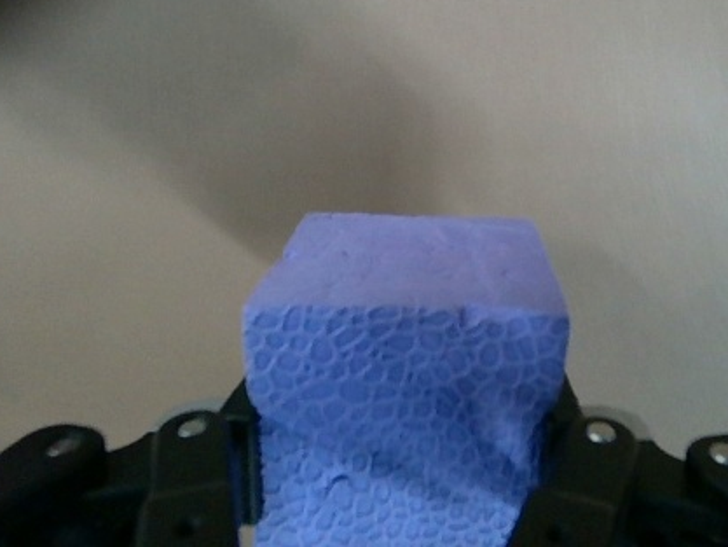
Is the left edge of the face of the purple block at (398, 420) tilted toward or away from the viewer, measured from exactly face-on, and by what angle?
away by 4°
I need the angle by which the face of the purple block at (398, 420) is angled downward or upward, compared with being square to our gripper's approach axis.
down by 5°
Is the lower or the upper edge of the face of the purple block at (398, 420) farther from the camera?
lower
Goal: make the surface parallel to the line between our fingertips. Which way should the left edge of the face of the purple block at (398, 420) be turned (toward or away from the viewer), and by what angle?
turn it away from the viewer by 1°
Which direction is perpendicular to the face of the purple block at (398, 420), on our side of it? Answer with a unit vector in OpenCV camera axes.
x=-0.11, y=0.36, z=-0.93
